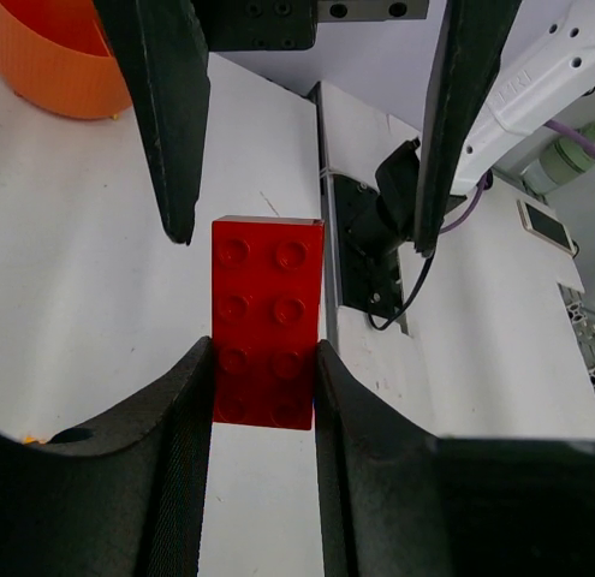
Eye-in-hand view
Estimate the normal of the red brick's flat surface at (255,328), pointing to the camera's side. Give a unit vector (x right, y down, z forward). [-0.04, 0.19, -0.98]
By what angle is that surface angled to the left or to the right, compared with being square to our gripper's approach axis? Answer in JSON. {"direction": "left", "degrees": 4}
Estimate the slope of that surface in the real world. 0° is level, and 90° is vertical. 53°
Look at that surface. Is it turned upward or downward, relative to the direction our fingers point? Up
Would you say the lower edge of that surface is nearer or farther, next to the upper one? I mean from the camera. Farther
